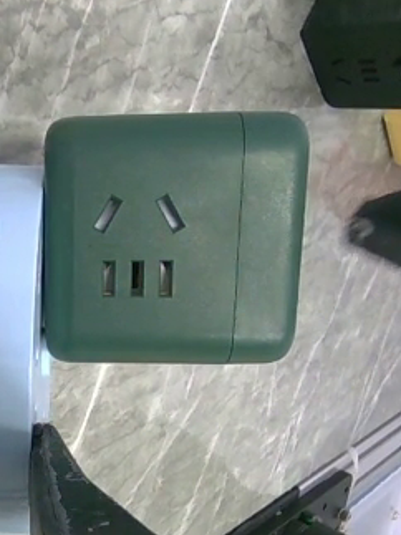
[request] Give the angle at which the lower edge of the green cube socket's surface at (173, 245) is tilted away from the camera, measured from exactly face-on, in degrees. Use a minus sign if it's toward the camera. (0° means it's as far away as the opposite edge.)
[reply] 1
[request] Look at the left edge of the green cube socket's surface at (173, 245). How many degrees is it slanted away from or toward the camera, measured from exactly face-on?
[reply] Toward by 9°
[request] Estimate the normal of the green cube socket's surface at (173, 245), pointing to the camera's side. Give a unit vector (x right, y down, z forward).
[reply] x=0.20, y=0.06, z=-0.98
